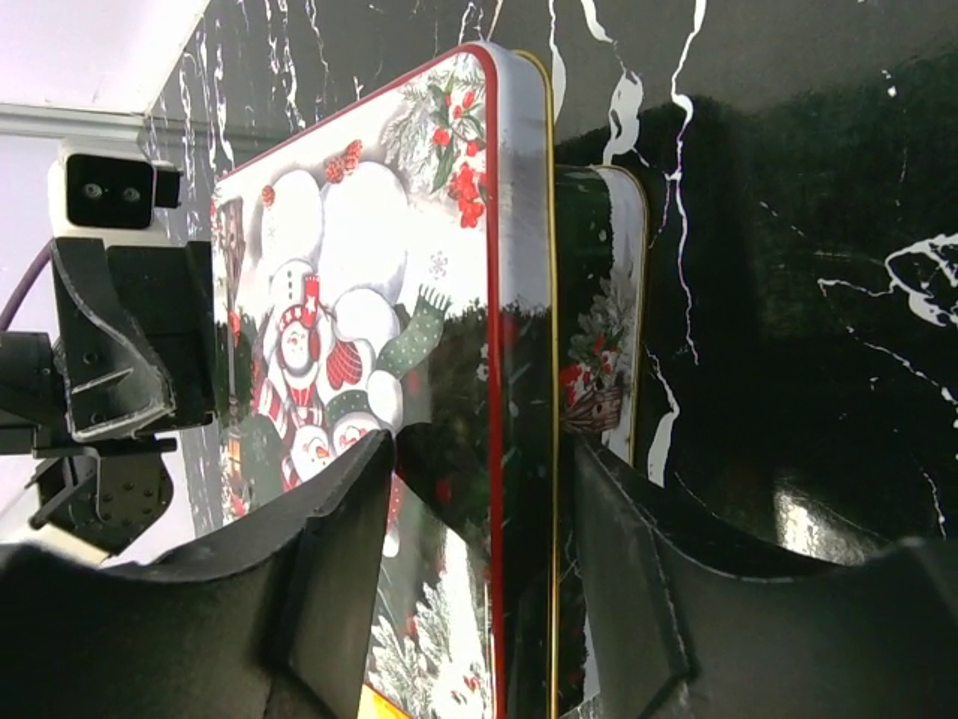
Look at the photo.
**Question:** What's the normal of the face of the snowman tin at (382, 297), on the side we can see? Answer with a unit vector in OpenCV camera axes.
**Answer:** (-0.74, 0.05, -0.67)

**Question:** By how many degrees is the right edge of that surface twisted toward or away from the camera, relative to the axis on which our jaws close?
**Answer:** 47° toward the camera

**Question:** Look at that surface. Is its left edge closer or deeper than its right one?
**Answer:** Deeper

